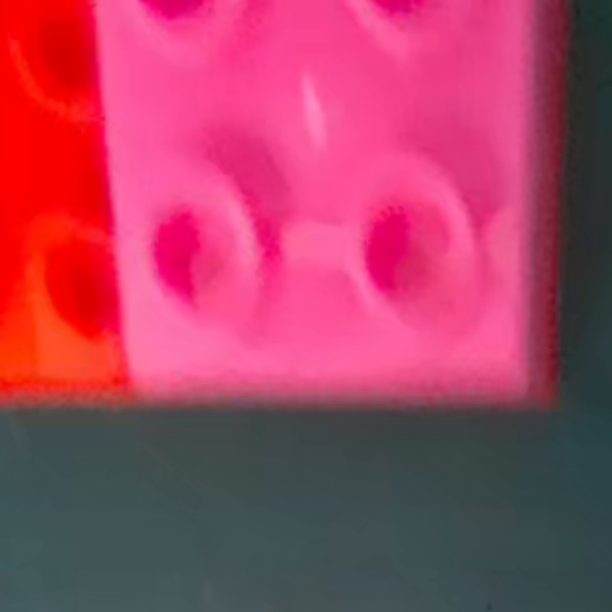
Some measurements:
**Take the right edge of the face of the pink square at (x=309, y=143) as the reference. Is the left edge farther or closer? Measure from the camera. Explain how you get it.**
Normal (right, down, forward): [-0.23, -0.03, -0.97]
Result: farther

